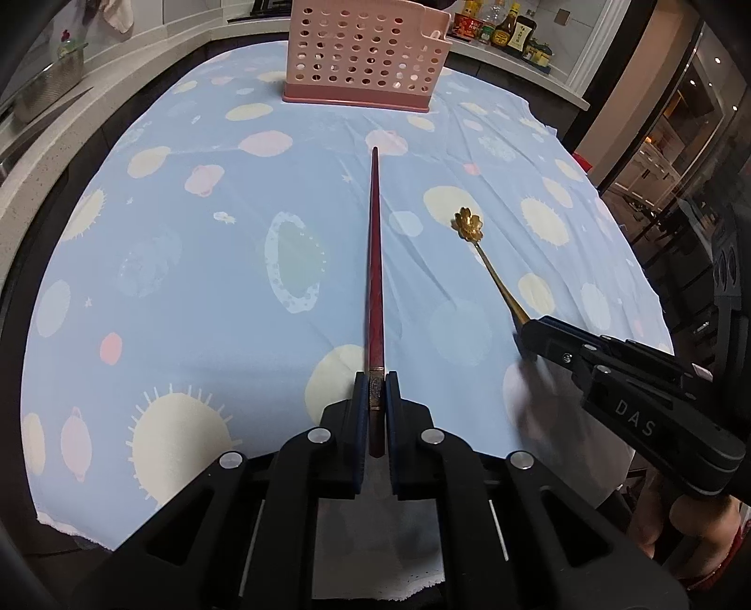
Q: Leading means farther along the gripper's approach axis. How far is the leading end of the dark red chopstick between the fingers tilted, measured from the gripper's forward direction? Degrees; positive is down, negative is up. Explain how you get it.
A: Ends: upper column 374, row 147; lower column 376, row 457
Axis, lower to upper (right, down, forward): (-0.01, -0.86, 0.51)
Fingers: (-0.01, -0.27, 0.96)
Result: -44
